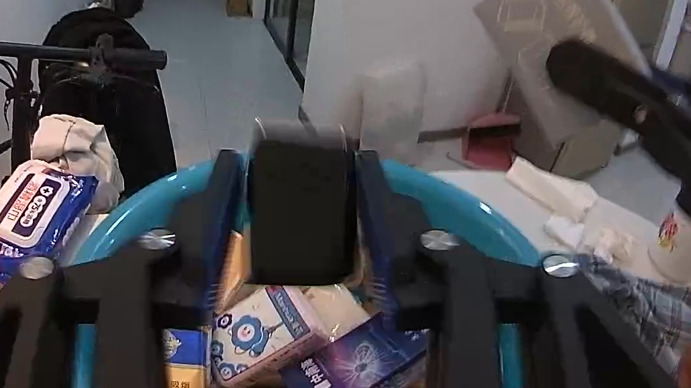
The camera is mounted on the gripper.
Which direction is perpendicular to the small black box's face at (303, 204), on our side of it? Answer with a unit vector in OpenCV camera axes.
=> x=0.27, y=-0.29, z=-0.92
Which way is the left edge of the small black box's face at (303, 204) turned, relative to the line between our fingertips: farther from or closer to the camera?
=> closer to the camera
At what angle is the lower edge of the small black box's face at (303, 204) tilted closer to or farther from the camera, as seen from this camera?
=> closer to the camera by 15°
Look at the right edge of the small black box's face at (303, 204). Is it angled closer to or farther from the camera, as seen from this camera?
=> farther from the camera
